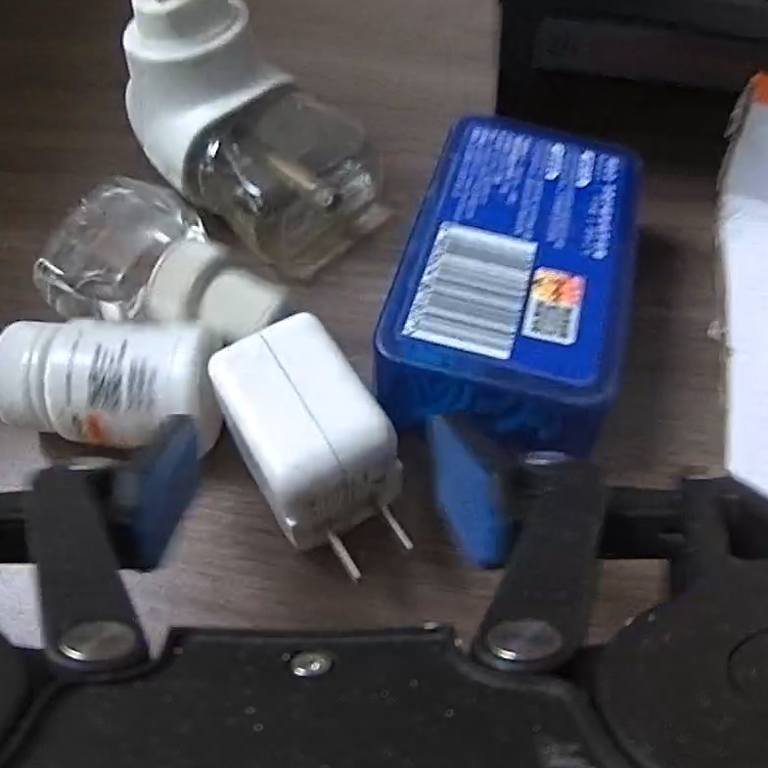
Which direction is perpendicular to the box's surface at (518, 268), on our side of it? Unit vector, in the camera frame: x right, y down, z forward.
x=-0.02, y=-0.47, z=-0.88
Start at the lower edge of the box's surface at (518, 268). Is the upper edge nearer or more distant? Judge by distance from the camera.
more distant
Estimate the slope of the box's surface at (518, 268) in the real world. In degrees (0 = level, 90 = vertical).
2°
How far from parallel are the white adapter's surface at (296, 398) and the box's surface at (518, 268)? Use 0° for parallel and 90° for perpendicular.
3°
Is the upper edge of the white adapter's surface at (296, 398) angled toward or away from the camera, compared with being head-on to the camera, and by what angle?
29° away from the camera
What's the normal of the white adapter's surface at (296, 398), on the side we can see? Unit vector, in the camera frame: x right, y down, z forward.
x=-0.05, y=-0.49, z=-0.87
